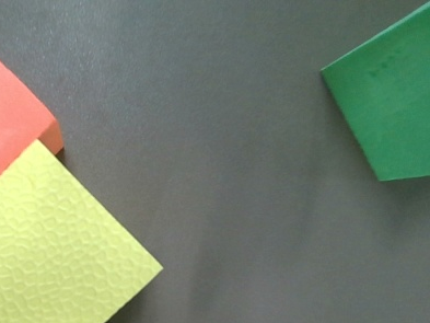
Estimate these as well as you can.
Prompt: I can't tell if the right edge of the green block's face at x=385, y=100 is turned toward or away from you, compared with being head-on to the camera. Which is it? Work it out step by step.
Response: Normal (right, down, forward): [-0.78, 0.47, -0.41]
Result: toward

